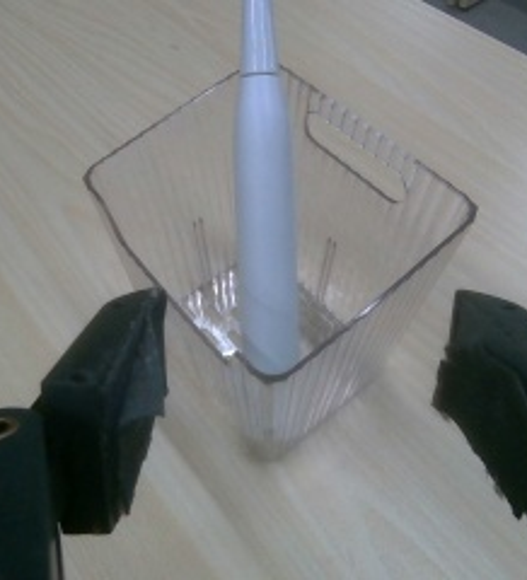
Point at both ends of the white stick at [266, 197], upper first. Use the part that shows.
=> [256, 0] and [274, 373]
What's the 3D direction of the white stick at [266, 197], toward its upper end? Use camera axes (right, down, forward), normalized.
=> (-0.05, -0.98, -0.17)
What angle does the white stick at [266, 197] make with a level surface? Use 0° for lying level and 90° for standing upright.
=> 43 degrees
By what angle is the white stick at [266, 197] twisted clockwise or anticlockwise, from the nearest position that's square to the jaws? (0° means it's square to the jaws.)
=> anticlockwise by 3 degrees
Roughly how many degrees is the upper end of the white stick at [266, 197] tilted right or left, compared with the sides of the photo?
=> left by 3 degrees
